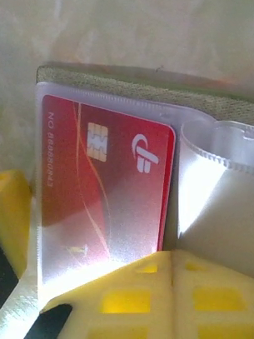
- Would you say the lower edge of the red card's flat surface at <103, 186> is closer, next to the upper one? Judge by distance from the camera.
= No.
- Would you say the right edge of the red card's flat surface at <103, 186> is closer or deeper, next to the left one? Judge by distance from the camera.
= Closer.
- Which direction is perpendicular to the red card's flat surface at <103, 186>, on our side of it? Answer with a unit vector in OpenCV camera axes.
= (-0.65, 0.23, -0.73)
